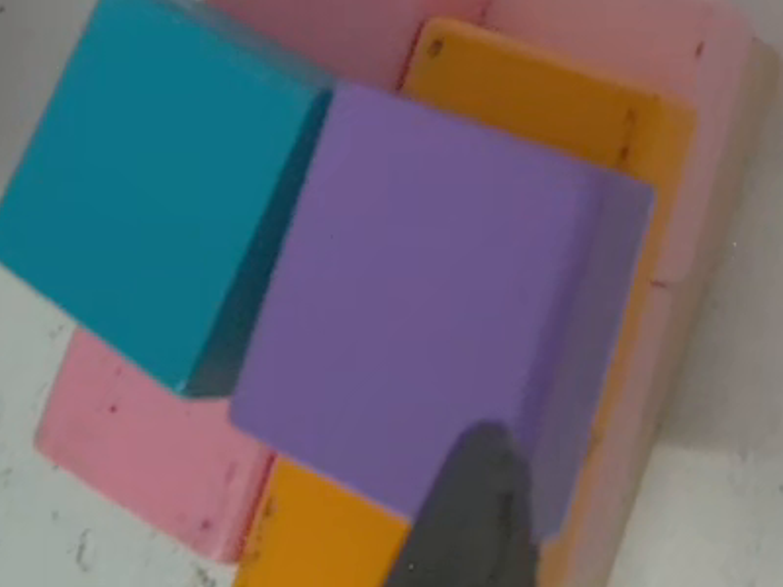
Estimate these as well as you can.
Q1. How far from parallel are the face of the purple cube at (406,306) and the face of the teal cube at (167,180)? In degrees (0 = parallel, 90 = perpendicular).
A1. 3 deg

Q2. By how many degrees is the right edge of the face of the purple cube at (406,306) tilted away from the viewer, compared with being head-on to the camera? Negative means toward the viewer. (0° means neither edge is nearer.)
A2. -25

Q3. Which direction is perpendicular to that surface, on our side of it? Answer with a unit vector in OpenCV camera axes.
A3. (-0.44, 0.01, -0.90)

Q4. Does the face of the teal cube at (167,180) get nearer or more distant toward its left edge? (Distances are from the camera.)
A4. More distant

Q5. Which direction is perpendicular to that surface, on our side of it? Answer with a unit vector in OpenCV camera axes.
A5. (-0.45, -0.04, -0.89)

